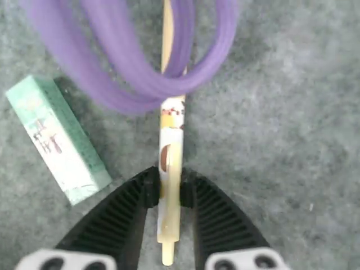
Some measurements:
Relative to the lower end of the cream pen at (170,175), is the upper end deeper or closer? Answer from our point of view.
closer
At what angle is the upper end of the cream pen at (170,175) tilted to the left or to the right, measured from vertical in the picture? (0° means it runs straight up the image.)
2 degrees right
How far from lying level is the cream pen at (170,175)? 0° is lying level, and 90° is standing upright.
2 degrees
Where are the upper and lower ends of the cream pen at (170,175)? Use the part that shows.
(172,94) and (167,265)
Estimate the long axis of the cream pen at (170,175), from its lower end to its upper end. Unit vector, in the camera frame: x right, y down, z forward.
[0.03, -1.00, -0.07]
